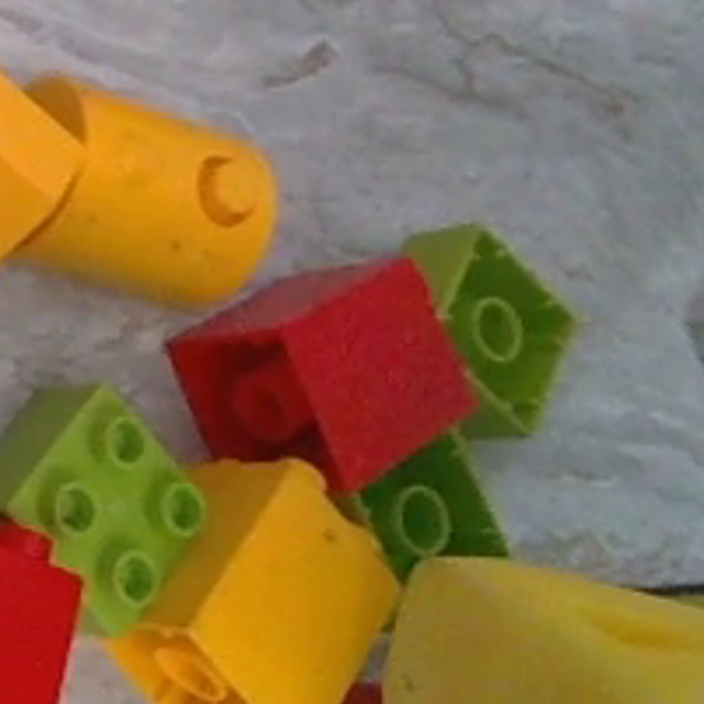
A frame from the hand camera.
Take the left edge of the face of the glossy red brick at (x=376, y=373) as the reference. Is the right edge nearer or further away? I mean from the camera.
Further away

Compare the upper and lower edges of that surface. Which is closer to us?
Lower

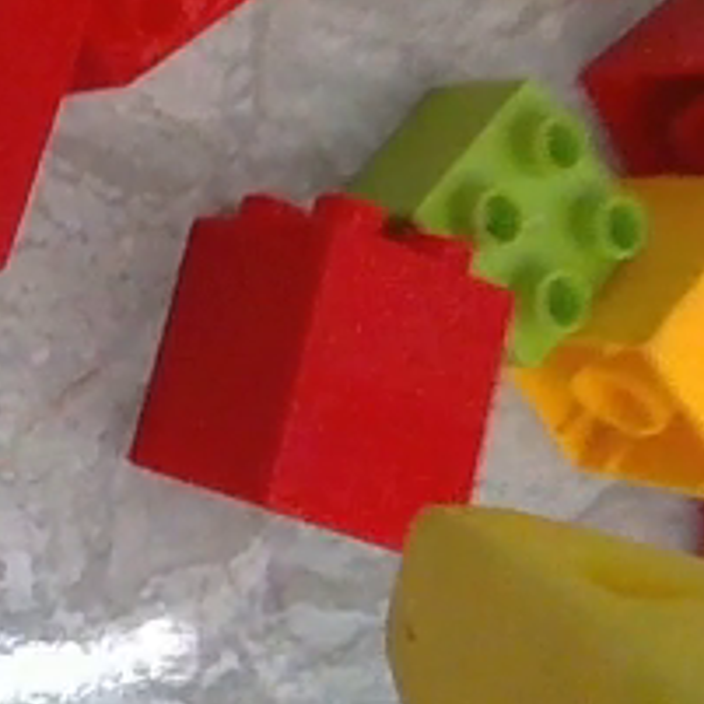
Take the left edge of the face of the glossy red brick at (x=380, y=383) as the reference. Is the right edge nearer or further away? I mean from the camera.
Further away

